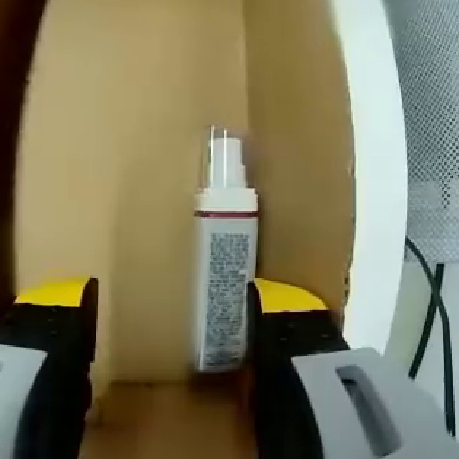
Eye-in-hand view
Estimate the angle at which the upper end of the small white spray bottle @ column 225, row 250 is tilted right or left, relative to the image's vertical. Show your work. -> Ends: upper column 225, row 127; lower column 219, row 372
Result: 1 degree right.
